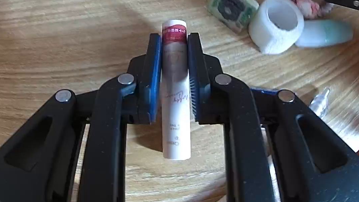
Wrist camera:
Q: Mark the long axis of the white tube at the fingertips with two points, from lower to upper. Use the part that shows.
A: (178, 160) and (173, 19)
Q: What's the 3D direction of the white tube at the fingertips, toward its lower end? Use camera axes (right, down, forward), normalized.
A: x=0.03, y=0.99, z=0.10
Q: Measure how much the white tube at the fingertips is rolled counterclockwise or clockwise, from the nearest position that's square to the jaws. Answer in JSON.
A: {"direction": "CCW", "degrees": 2}
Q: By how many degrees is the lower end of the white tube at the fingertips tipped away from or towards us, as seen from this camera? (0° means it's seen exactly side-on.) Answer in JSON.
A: {"direction": "away", "degrees": 3}
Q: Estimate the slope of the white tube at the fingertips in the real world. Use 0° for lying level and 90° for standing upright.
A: 15°.
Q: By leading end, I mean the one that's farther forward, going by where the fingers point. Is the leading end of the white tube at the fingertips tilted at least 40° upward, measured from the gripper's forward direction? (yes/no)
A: Yes.
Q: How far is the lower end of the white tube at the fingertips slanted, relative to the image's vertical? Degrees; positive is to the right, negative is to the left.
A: 2
